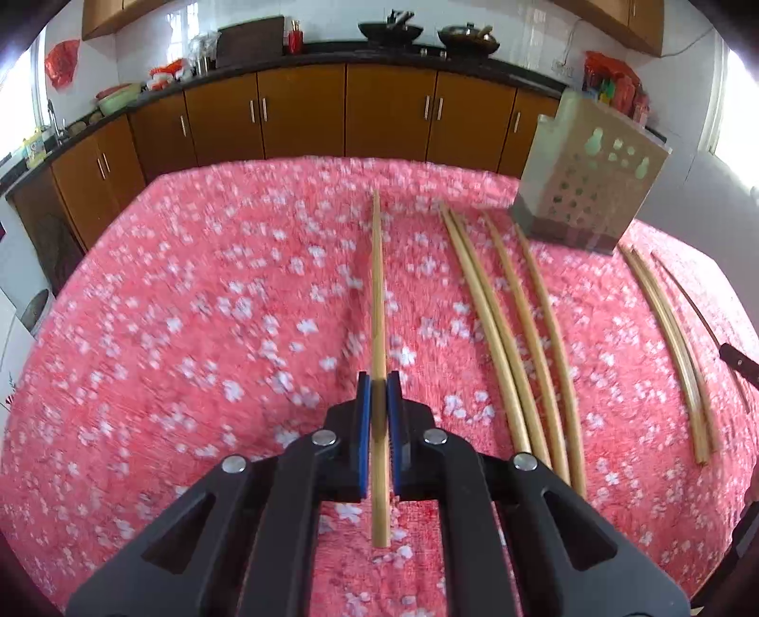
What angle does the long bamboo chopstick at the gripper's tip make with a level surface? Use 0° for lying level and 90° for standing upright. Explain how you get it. Ends: upper (376,190); lower (381,547)
Axis, lower to upper (right, down, forward): (-0.01, -0.72, 0.69)
Up: (0.07, -0.63, -0.77)
Result: 4°.
